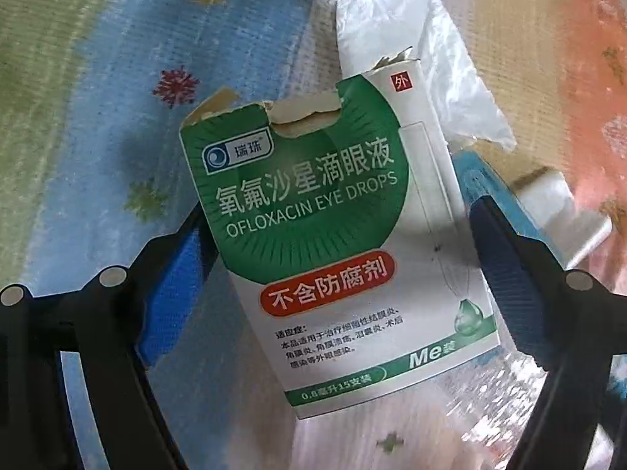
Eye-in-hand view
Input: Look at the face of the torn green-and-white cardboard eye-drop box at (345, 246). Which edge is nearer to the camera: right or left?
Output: Left.
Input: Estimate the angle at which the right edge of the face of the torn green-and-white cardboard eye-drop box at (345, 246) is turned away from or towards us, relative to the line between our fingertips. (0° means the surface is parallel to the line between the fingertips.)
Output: Away by 8 degrees.
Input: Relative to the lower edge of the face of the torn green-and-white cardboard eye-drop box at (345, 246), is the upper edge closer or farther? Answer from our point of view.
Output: Closer.
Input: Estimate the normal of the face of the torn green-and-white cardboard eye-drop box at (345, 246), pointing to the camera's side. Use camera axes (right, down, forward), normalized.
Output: (0.07, 0.20, -0.98)
